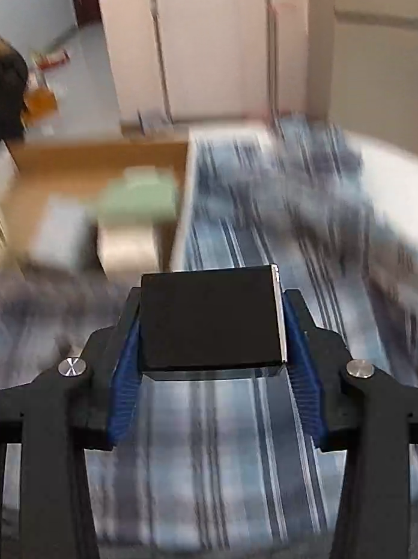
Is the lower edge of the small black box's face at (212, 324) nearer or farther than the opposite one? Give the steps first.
Normal (right, down, forward): x=-0.05, y=-0.36, z=-0.93
Result: Nearer

